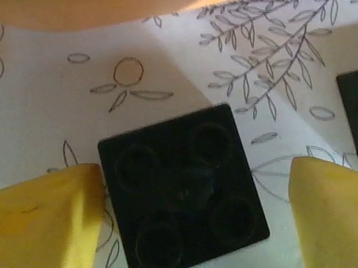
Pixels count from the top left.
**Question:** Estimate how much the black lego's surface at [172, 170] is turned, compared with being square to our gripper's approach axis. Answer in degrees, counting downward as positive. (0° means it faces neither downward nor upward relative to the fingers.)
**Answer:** -39

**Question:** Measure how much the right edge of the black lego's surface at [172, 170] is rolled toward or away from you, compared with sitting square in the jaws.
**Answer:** 3° toward

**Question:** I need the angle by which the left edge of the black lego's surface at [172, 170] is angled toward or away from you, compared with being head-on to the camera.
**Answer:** 6° away

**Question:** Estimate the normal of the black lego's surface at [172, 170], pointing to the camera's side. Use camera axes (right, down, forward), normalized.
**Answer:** (-0.09, 0.01, -1.00)

